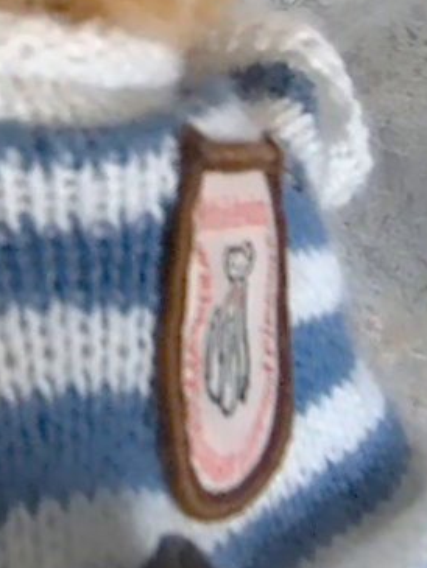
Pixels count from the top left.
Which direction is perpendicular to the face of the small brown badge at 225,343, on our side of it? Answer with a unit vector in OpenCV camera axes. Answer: [0.89, 0.06, -0.45]
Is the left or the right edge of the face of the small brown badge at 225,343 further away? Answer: Right
